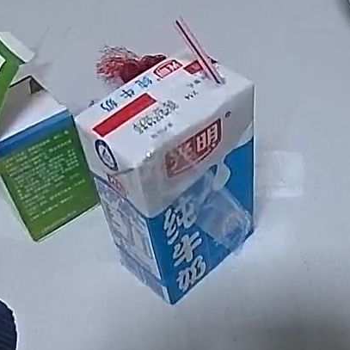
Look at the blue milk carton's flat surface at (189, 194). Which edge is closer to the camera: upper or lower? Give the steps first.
Normal (right, down, forward): (0.66, 0.50, -0.56)
Result: Upper.
